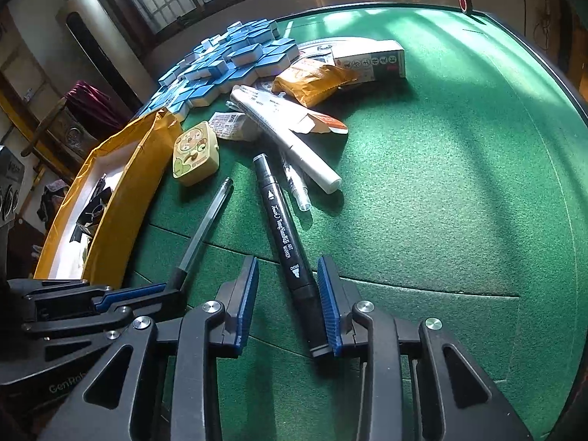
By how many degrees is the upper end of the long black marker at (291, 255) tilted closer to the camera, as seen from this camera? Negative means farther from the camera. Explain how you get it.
Ends: upper (260, 154); lower (324, 354)
Axis, lower to upper (right, down, forward): [-0.29, -0.82, 0.49]
Result: -27
